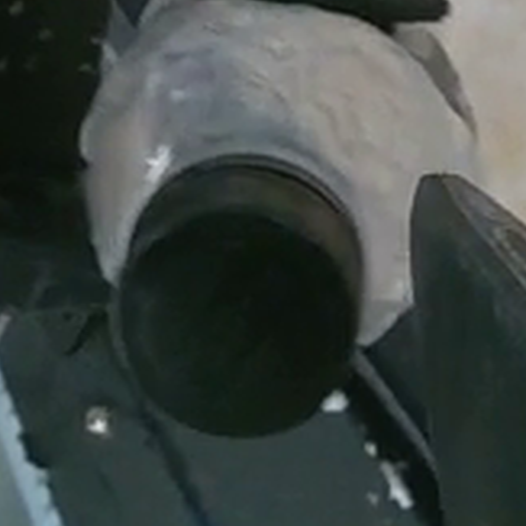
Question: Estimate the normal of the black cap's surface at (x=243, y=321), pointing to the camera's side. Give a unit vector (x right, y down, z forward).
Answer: [-0.04, 0.33, -0.94]

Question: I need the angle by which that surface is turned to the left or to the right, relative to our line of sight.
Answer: left by 3°

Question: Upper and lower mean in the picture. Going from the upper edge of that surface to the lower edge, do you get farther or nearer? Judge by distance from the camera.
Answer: farther

